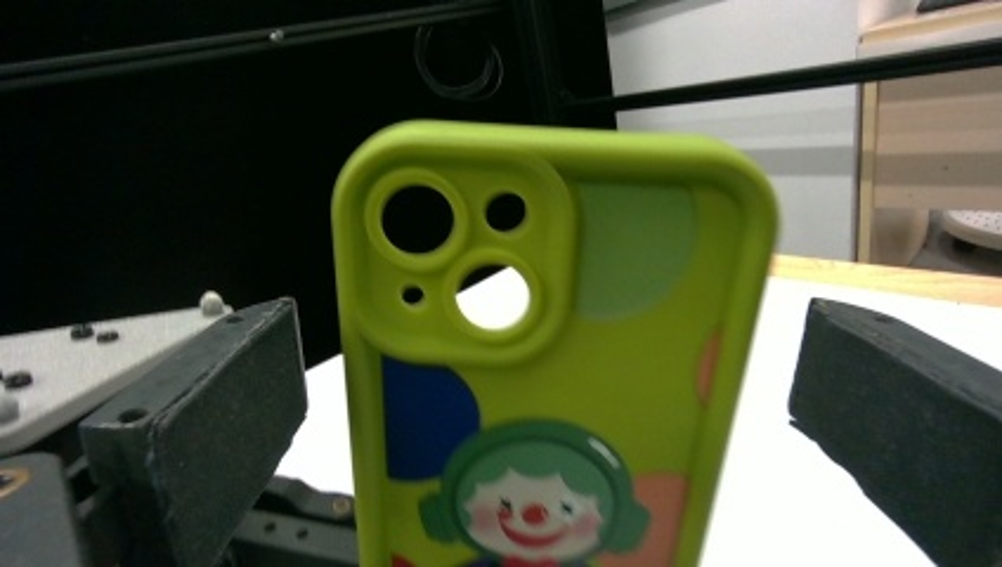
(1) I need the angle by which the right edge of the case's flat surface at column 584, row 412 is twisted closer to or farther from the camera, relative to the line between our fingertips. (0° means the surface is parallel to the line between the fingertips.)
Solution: closer by 3°
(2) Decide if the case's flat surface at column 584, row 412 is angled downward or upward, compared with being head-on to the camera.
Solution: down
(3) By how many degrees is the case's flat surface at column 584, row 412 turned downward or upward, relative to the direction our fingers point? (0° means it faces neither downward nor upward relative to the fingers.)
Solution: down by 3°
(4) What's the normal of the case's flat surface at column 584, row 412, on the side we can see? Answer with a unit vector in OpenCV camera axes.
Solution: (-0.05, 0.36, -0.93)
